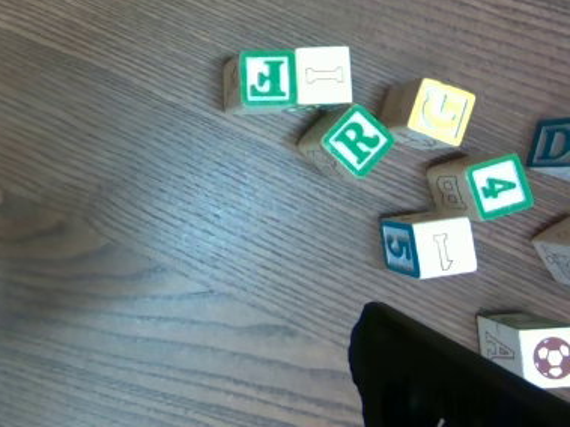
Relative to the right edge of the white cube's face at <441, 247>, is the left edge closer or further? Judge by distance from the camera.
Closer.

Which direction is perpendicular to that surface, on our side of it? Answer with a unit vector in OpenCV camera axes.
(0.37, 0.07, -0.93)

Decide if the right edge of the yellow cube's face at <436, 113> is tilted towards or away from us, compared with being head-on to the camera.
Away.

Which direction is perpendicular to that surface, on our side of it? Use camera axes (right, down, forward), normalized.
(0.39, 0.06, -0.92)

